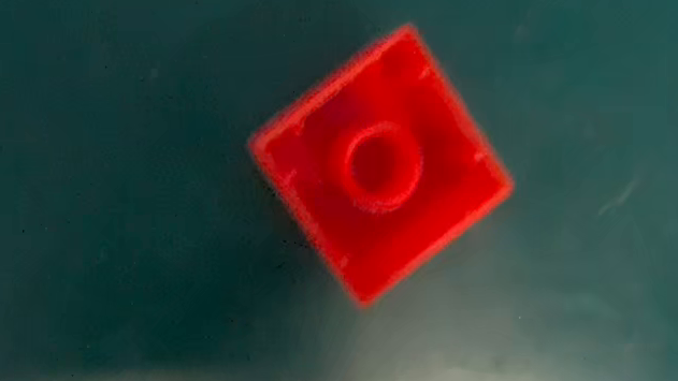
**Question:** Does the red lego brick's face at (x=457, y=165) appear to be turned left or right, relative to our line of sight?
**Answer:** right

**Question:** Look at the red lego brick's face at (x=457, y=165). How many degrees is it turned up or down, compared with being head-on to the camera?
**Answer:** 5 degrees down

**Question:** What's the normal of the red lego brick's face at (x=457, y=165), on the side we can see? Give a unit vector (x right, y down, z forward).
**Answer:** [0.08, 0.12, -0.99]

